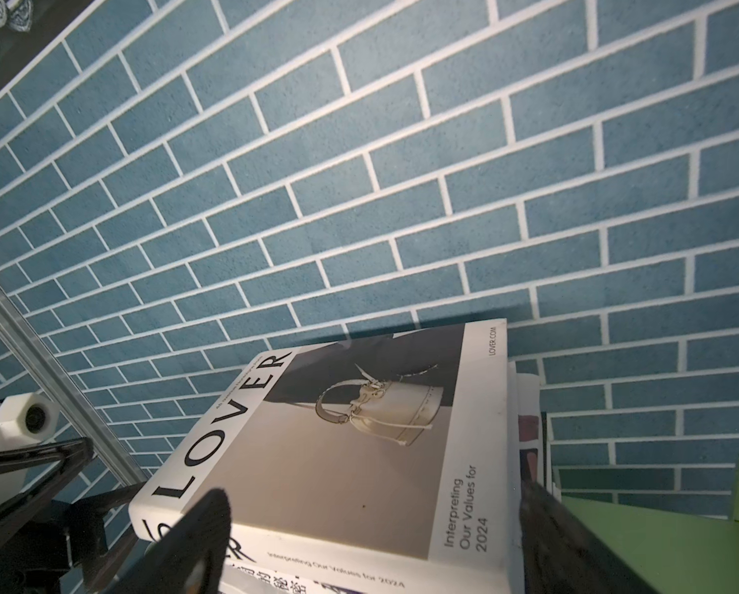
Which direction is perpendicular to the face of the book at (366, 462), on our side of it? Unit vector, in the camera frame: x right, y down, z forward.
x=-0.29, y=-0.85, z=-0.44
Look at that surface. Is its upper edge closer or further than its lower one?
Further.
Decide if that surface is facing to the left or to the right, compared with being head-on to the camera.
Left.
